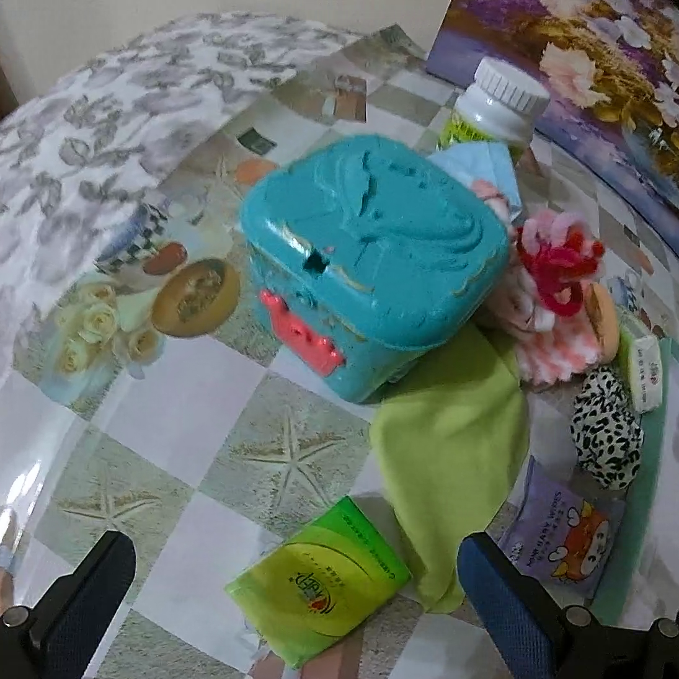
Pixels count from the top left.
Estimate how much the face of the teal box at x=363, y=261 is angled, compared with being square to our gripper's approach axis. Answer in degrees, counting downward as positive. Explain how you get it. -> Normal (right, down, forward): [0.14, -0.36, -0.92]
Fingers: [-0.13, -0.04, 0.99]
Result: -24
